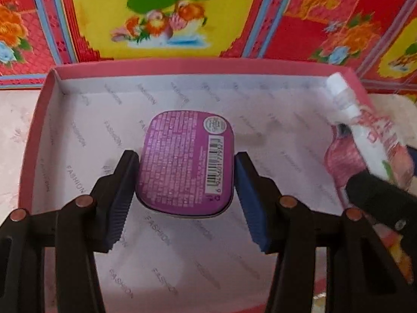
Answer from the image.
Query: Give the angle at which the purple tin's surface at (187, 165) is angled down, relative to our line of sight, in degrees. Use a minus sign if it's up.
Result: -20
